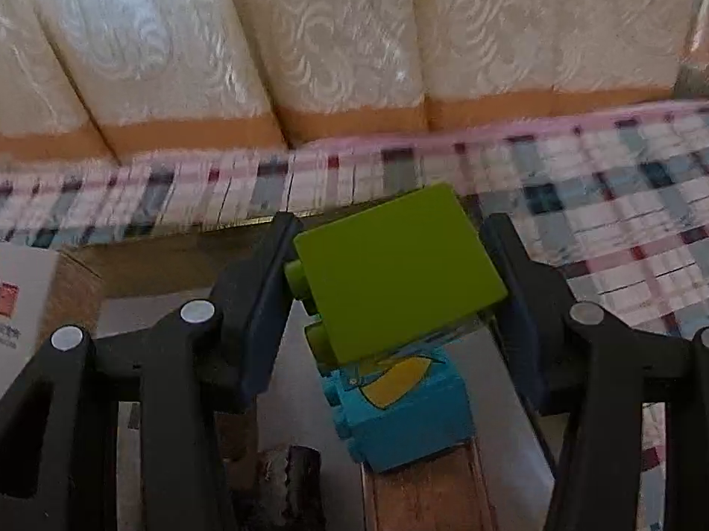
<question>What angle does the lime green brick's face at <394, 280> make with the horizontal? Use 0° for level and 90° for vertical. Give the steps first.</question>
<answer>Normal (right, down, forward): x=-0.08, y=-0.40, z=-0.91
Up: x=-0.13, y=-0.58, z=-0.81
Result: 12°</answer>
